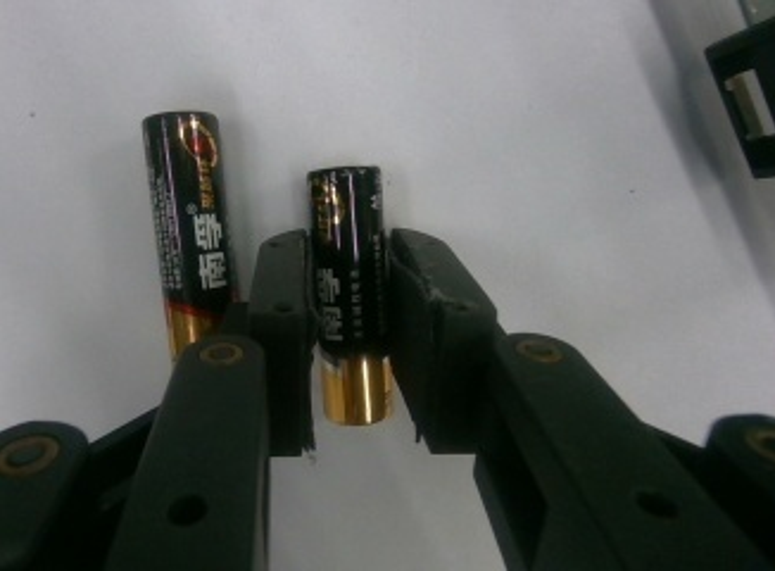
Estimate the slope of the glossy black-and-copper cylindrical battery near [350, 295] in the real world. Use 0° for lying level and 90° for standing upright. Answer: 3°.
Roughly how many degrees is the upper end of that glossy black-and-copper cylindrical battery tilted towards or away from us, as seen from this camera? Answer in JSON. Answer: {"direction": "towards", "degrees": 8}
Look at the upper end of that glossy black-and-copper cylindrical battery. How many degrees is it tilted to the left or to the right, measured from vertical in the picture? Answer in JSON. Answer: {"direction": "left", "degrees": 4}
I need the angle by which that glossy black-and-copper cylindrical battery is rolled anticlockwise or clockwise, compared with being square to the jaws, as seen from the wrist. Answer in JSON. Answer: {"direction": "anticlockwise", "degrees": 5}
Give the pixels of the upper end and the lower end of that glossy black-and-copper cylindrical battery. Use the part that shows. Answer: [341, 168] and [360, 424]
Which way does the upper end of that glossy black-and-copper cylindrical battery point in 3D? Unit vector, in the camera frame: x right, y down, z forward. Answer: (-0.06, -0.99, -0.12)
